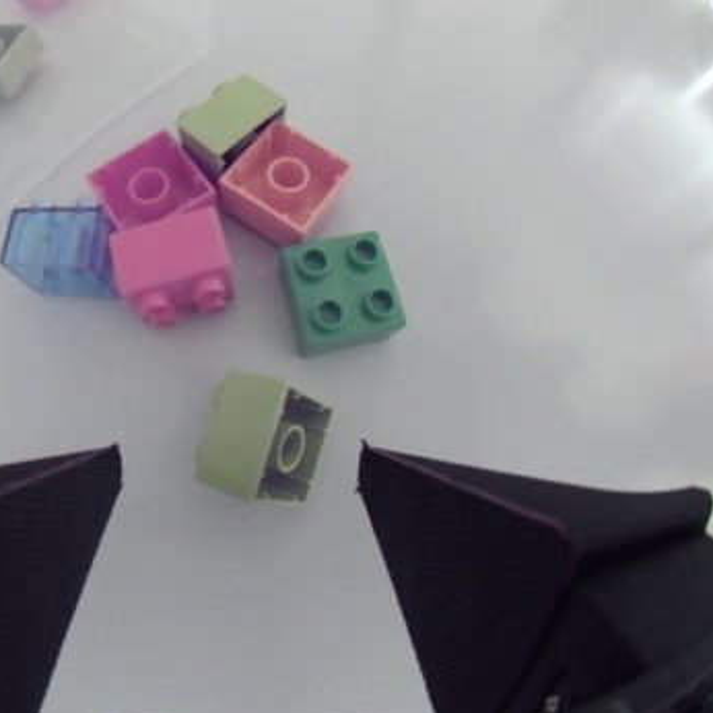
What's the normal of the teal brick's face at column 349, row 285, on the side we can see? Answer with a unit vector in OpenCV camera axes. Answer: [0.25, -0.17, -0.95]
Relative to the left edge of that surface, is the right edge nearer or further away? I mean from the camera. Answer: Further away
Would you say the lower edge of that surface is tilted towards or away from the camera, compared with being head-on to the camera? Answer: Towards
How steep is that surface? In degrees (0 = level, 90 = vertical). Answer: 2°
